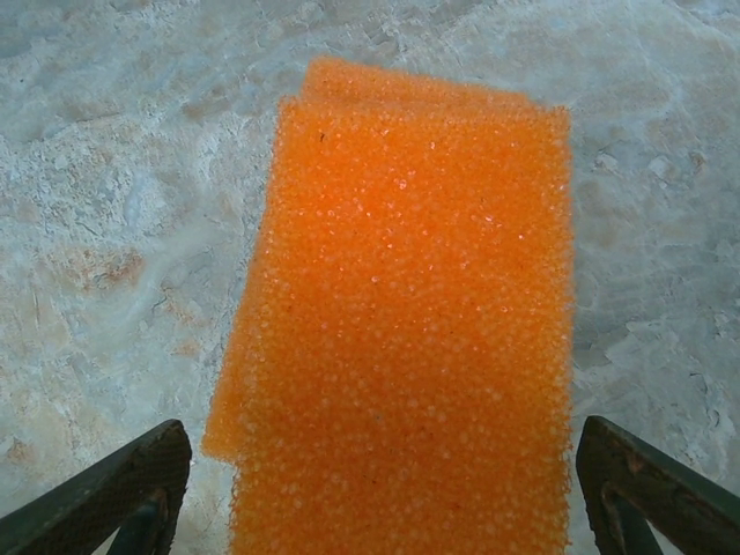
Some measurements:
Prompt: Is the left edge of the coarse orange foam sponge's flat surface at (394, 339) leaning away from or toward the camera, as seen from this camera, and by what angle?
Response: away from the camera by 1°

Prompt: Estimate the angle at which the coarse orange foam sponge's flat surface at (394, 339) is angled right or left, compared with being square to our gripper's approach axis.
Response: left by 4°

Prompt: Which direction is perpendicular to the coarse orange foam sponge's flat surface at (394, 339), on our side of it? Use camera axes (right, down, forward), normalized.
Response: x=-0.08, y=-0.18, z=-0.98

